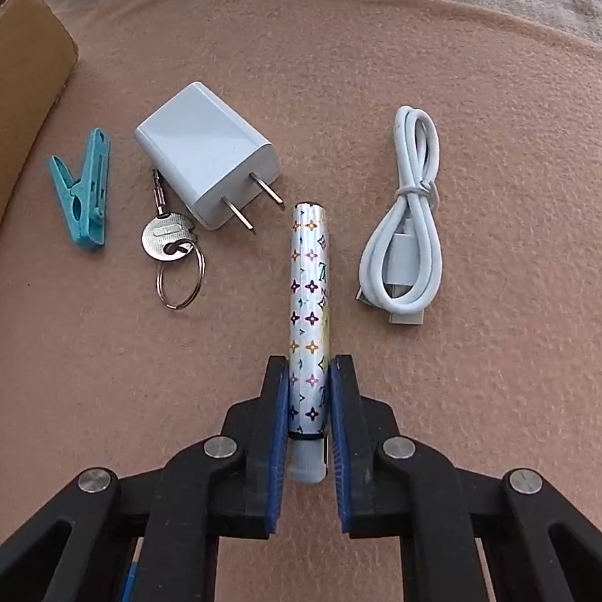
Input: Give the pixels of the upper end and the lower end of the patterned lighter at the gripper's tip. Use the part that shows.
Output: (309, 202) and (306, 482)
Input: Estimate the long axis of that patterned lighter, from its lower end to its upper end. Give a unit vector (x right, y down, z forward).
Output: [0.02, -0.96, 0.28]
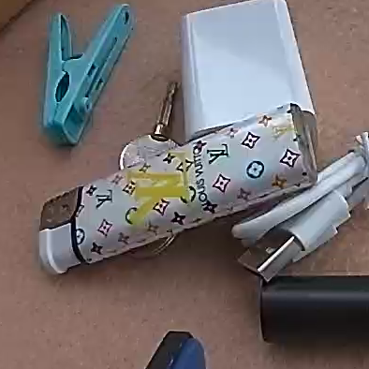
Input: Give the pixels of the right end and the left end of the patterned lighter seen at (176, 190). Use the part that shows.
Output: (320, 136) and (35, 247)
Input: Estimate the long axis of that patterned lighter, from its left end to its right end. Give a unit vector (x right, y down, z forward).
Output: [0.86, -0.33, -0.39]
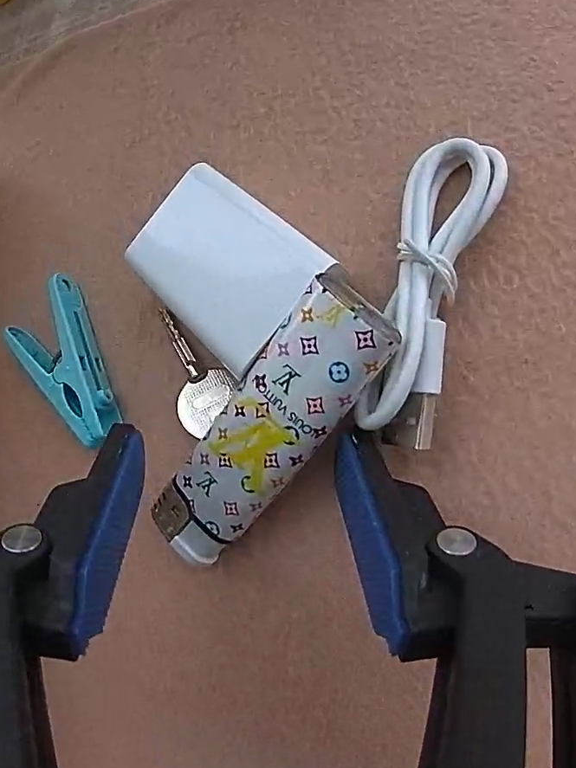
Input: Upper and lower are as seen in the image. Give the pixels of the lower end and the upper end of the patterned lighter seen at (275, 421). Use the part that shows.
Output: (175, 551) and (370, 286)
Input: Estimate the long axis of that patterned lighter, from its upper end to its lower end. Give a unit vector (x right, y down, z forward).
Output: [-0.52, 0.74, 0.42]
